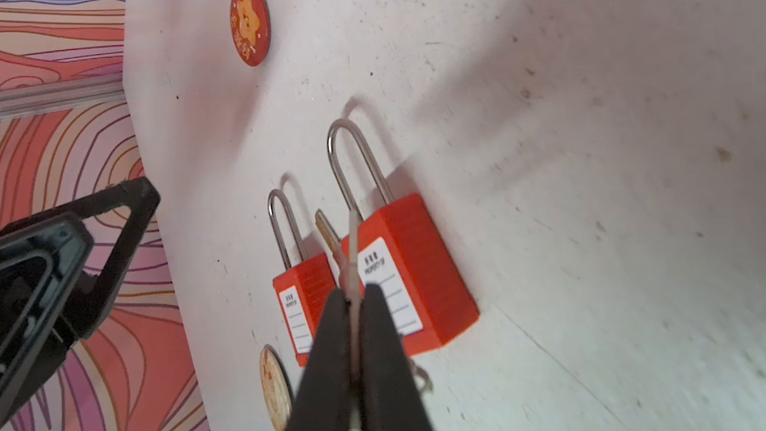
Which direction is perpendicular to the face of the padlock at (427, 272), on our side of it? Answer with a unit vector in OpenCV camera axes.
(0.38, -0.31, -0.87)
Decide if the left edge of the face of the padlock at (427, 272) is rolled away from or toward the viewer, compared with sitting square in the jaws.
Toward
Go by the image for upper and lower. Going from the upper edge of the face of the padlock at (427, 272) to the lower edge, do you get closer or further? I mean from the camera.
Closer
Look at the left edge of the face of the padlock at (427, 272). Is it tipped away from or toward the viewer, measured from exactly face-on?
Toward
